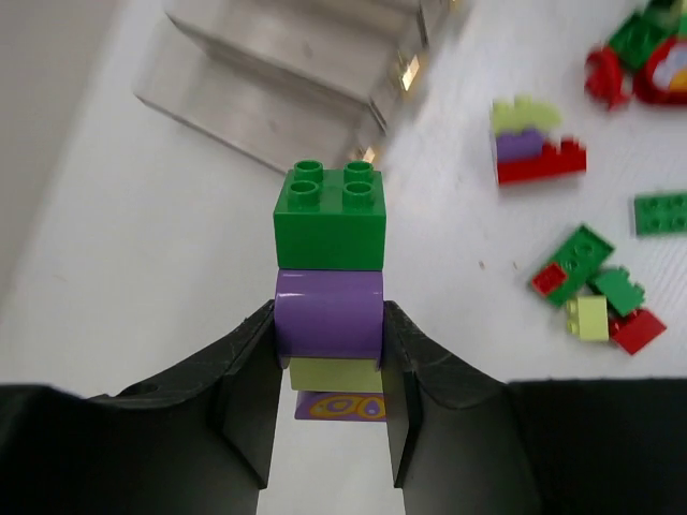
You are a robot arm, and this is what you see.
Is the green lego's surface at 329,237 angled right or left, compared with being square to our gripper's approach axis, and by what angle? Left by 3 degrees.
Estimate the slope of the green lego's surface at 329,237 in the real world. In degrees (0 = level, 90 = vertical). 42 degrees.
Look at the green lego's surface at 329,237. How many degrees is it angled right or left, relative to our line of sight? Left by 6 degrees.
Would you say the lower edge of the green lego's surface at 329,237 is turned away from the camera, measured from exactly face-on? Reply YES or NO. YES
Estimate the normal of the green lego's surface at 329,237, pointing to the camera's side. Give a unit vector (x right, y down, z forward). (-0.05, 0.62, -0.78)
